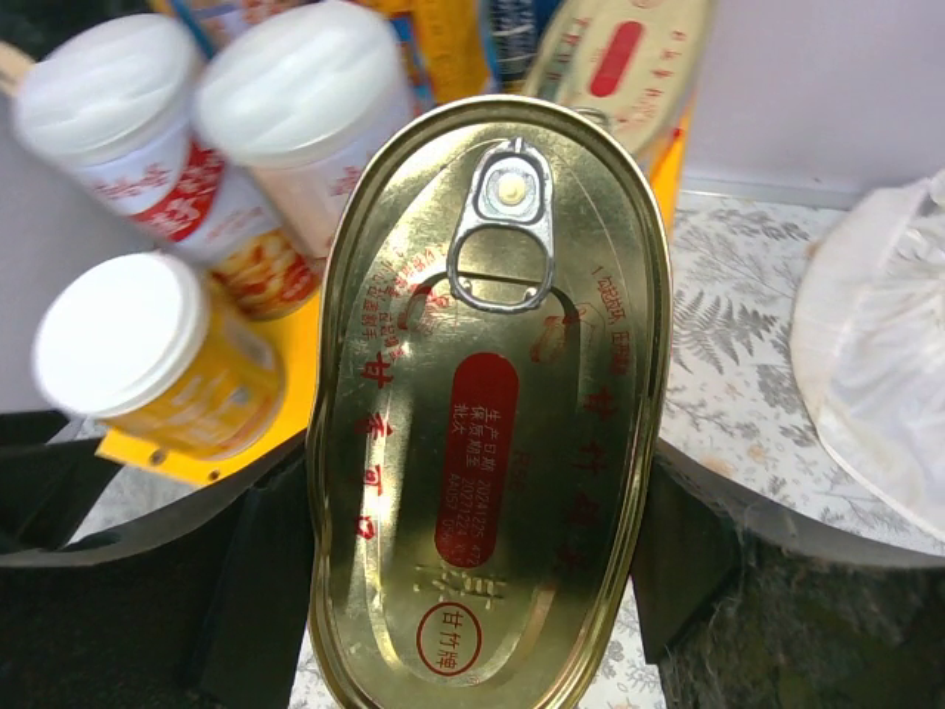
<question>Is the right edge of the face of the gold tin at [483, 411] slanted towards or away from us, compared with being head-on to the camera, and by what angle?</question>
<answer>towards by 4 degrees</answer>
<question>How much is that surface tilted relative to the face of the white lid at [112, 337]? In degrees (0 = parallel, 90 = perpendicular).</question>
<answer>24 degrees</answer>
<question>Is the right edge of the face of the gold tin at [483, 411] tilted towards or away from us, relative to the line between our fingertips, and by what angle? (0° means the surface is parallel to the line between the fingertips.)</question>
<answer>towards by 4 degrees</answer>
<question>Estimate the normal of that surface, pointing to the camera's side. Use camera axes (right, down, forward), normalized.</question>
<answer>(-0.09, 0.01, -1.00)</answer>
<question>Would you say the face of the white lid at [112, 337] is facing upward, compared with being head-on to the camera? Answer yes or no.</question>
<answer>yes</answer>
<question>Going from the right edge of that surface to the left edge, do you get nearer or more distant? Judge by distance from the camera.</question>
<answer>more distant</answer>
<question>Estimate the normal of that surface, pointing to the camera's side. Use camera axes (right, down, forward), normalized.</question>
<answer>(-0.18, -0.38, -0.91)</answer>
